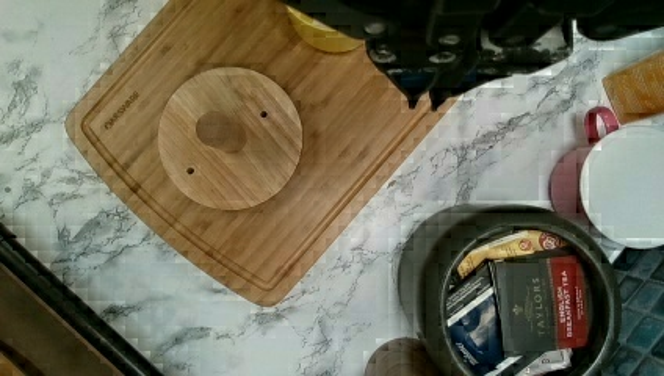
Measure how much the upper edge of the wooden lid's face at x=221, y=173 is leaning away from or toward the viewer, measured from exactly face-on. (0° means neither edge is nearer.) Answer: 3 degrees away.
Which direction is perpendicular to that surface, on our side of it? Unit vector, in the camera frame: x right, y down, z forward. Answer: (-0.01, -0.02, -1.00)
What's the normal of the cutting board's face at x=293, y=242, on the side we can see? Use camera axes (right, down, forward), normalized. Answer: (-0.01, -0.03, -1.00)
